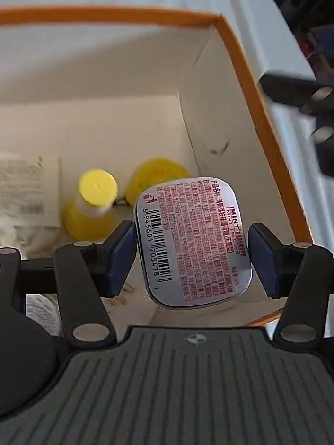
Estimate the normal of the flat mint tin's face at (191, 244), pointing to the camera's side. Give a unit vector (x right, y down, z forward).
x=0.00, y=-0.10, z=-1.00

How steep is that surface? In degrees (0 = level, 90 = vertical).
20 deg

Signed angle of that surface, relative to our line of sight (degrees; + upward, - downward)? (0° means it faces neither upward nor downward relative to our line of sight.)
2

